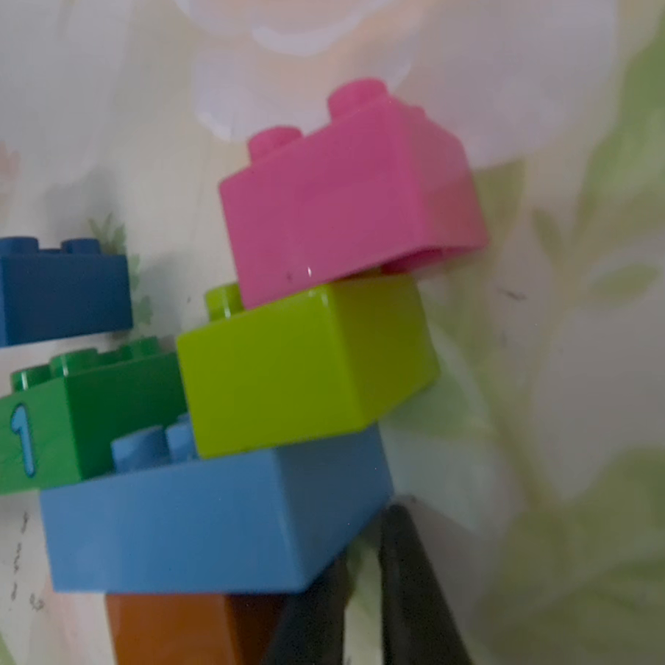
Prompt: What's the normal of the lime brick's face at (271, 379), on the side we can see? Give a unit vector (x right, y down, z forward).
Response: [-0.48, 0.16, -0.86]

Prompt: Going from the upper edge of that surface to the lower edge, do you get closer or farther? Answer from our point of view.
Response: farther

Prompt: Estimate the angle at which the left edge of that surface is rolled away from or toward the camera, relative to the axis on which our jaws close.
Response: 25° away

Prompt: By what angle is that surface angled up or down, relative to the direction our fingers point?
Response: 25° up

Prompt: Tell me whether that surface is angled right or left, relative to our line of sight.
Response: left

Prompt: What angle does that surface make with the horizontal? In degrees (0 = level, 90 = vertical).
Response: 3°

